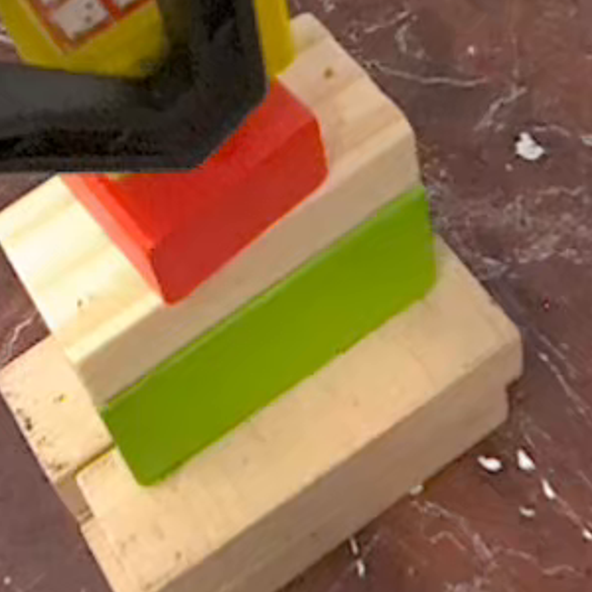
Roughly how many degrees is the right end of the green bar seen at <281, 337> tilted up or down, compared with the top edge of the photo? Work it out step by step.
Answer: Ends: right <442, 222>; left <119, 453>
Result: Up by 36°.
